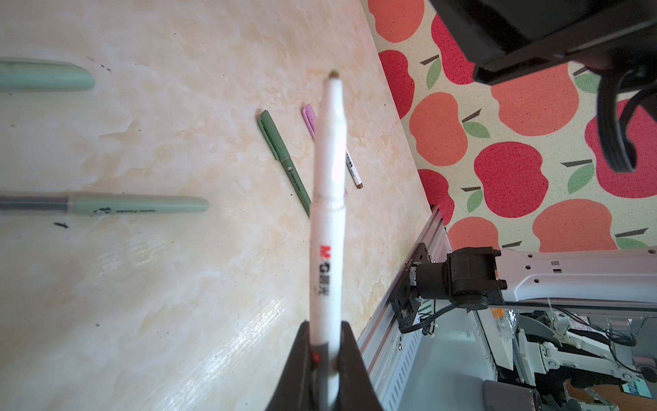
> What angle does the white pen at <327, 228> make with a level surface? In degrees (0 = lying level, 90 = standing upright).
23°
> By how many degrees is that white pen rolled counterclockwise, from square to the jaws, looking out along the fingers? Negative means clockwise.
-2
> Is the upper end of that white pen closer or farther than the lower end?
closer
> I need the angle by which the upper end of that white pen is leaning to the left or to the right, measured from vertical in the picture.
2° to the right
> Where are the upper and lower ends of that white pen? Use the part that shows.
<332, 70> and <321, 410>
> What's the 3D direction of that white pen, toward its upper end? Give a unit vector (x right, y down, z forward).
(0.03, -0.97, -0.23)
